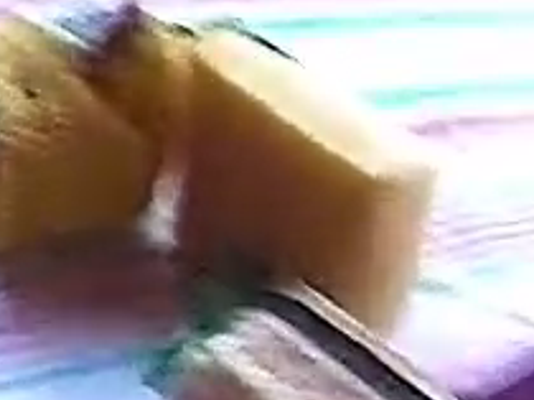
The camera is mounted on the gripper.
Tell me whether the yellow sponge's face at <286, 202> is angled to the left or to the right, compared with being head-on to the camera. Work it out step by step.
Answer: Normal (right, down, forward): (-0.53, 0.31, -0.79)
Result: To the left
